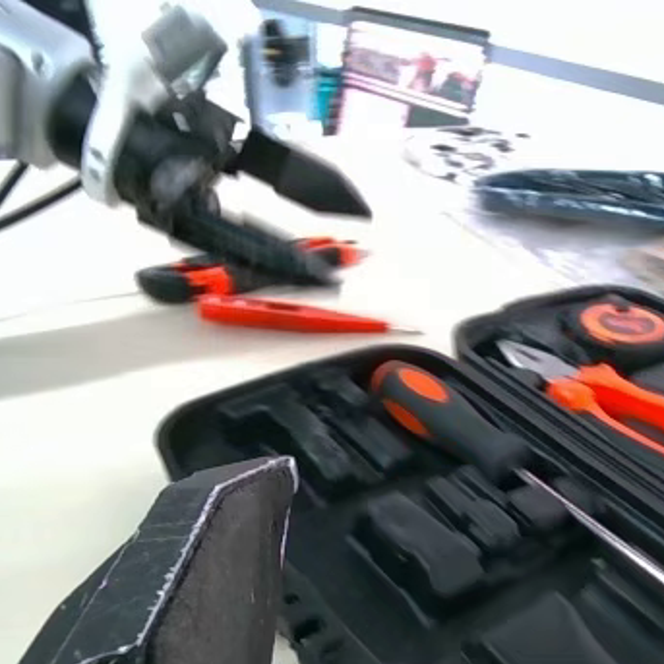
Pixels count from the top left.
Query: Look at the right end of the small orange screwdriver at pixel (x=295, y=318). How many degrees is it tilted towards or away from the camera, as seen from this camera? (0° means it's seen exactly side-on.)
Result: away by 2 degrees
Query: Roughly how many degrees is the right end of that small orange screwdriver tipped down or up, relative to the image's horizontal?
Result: down by 6 degrees
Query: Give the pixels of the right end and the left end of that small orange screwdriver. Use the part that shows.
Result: (x=390, y=328) and (x=196, y=307)
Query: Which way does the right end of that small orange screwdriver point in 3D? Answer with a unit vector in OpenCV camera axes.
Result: x=0.99, y=0.09, z=0.08
